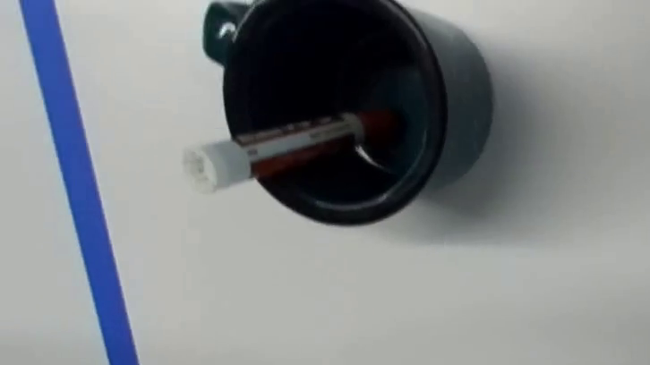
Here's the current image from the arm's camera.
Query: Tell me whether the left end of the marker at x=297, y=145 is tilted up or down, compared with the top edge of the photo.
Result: Down
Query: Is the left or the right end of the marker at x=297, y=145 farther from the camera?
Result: Right
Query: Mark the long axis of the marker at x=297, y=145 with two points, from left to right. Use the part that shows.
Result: x=186, y=175 and x=399, y=117
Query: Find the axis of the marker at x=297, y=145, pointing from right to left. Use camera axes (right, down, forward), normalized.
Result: (-0.63, 0.26, -0.74)
